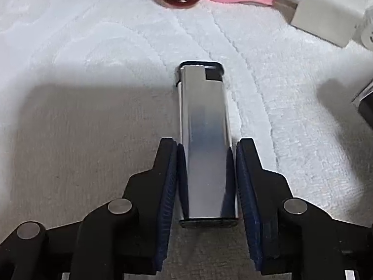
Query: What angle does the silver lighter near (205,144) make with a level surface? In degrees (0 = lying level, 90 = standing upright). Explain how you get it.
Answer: Ends: lower (208,227); upper (201,60)
Axis, upper to lower (right, down, forward): x=0.00, y=0.87, z=-0.49
Up: x=0.06, y=-0.43, z=-0.90
Result: 4 degrees
